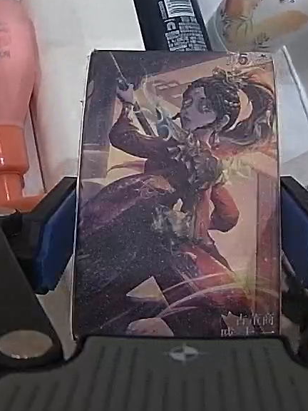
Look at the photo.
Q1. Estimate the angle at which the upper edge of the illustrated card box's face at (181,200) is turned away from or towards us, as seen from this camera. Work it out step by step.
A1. Normal (right, down, forward): (-0.02, -0.18, -0.98)
Result: away by 11°

